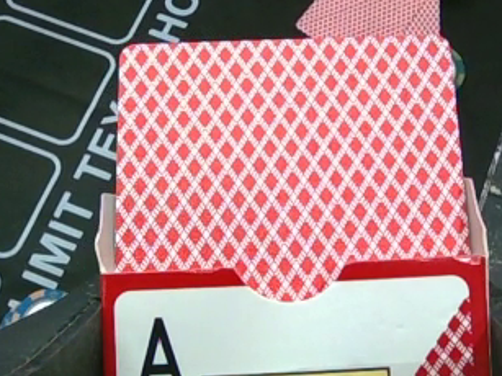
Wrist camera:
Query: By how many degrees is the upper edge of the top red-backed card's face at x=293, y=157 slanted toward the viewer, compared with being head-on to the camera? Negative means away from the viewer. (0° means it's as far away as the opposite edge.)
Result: -21
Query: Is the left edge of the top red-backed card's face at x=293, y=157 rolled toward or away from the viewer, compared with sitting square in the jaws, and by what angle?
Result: 0 degrees.
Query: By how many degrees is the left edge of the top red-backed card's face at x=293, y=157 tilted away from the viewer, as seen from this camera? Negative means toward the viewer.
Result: 0
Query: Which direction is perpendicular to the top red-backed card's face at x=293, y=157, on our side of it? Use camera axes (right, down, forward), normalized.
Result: x=-0.07, y=-0.31, z=-0.95
